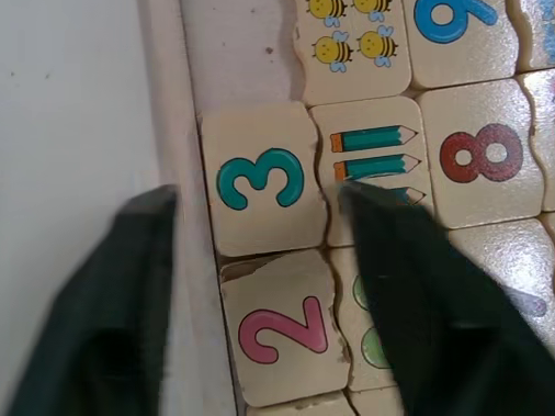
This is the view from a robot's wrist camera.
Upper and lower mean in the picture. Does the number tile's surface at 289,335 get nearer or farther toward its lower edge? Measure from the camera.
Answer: Farther
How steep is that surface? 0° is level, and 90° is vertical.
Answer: 2 deg
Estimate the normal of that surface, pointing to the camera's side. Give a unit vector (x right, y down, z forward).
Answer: (0.13, 0.11, -0.99)
